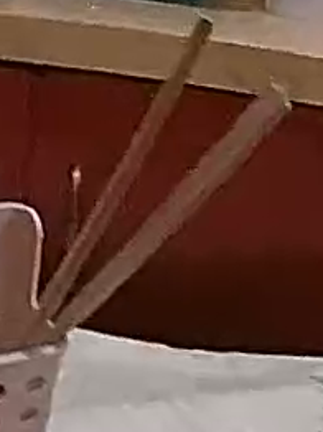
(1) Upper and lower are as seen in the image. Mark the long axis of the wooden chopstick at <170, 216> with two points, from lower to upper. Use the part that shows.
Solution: <51, 338> and <284, 92>
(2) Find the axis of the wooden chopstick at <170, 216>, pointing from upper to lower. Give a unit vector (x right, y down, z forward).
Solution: (-0.68, 0.69, 0.26)
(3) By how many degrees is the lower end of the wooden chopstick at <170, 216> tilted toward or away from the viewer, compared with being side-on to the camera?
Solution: 15 deg away from the viewer
